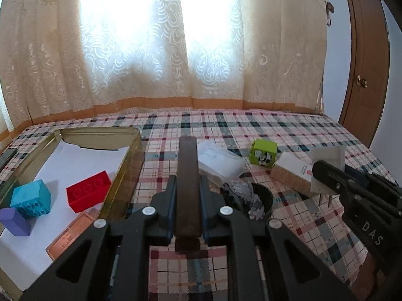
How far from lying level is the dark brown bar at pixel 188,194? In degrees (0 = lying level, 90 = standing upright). 1°
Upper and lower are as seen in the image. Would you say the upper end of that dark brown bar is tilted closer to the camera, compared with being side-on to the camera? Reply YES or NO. NO
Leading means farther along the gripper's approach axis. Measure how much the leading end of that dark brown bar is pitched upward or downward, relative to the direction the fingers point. up by 18°
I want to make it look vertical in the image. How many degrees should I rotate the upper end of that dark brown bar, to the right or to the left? 0°
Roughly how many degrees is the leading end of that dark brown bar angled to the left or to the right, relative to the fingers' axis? right by 1°
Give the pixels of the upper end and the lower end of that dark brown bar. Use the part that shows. 188,135 and 187,252
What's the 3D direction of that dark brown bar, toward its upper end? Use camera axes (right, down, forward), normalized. [-0.06, -0.61, 0.79]
